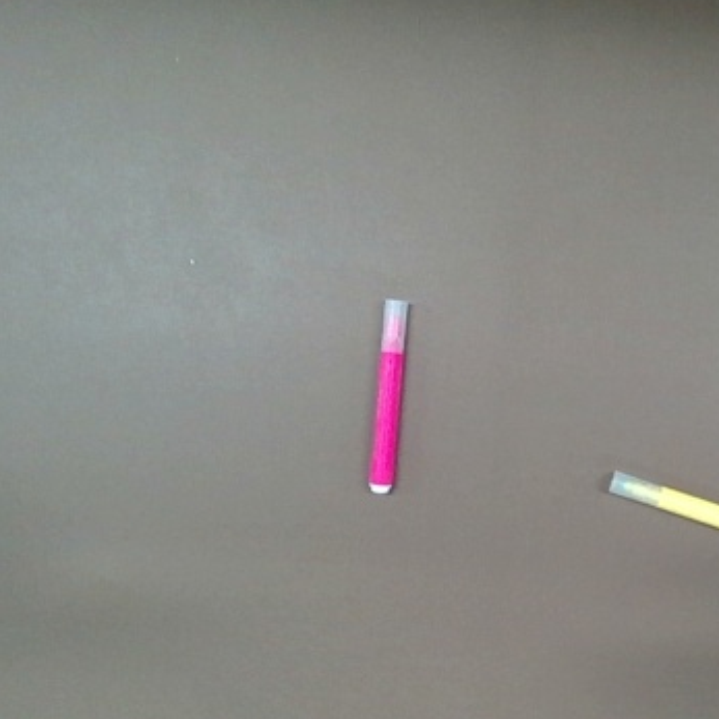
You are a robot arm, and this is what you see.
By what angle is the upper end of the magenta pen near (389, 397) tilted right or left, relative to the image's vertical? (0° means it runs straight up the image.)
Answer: 5 degrees right
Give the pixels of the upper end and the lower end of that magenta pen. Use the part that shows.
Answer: (396, 299) and (381, 494)
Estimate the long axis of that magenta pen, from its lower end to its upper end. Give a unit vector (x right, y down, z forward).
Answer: [0.09, -1.00, 0.01]
